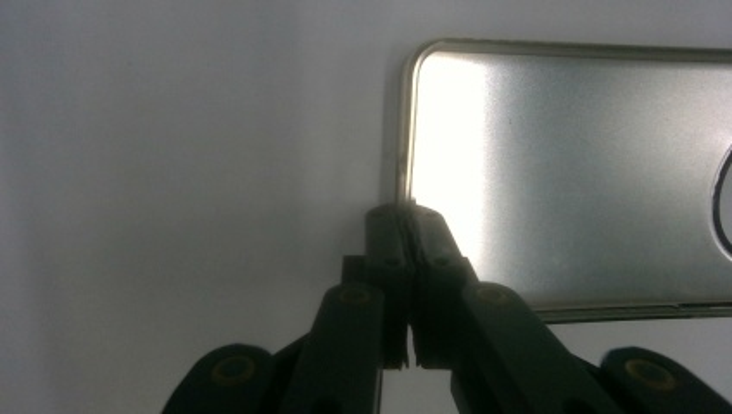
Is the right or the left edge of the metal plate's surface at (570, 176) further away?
Right
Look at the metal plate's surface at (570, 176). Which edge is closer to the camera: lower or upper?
Upper
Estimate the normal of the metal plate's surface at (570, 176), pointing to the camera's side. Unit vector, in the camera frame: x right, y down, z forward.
(0.10, 0.25, -0.96)
